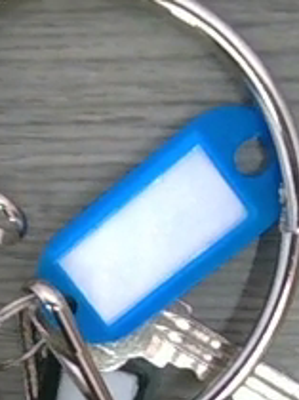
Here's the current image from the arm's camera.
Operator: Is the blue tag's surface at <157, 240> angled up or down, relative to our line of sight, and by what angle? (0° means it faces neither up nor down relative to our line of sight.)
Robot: 0 degrees
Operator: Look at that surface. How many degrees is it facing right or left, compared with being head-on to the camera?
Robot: right by 5 degrees
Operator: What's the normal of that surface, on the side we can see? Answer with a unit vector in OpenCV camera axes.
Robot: [0.08, -0.04, -1.00]
